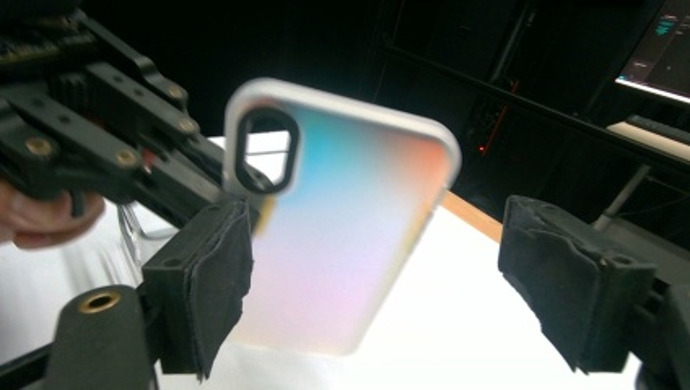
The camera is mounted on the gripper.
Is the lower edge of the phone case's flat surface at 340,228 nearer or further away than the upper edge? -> further away
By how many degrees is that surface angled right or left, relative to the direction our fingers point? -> 0 degrees
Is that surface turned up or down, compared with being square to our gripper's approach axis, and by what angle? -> 15 degrees down
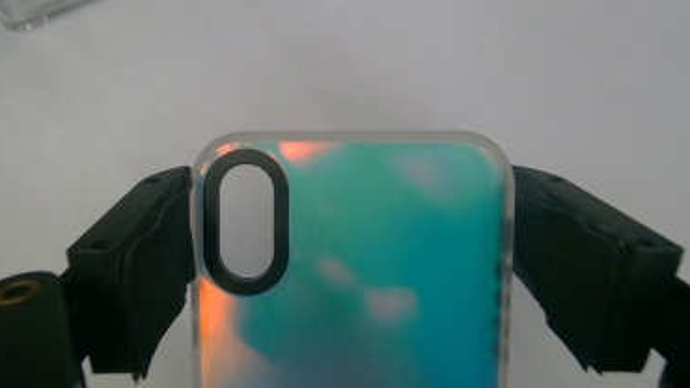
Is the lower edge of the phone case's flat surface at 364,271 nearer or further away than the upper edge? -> further away
